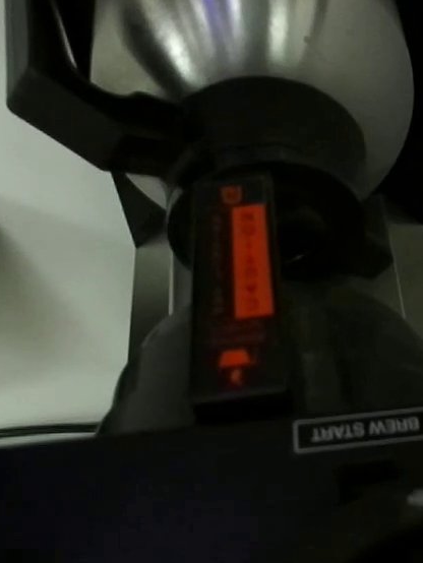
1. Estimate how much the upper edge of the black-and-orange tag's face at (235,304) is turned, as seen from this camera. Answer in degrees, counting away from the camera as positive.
37
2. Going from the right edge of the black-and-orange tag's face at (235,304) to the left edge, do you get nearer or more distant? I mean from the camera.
more distant
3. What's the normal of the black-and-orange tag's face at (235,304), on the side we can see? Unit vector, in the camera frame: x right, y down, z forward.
[-0.24, -0.61, -0.76]
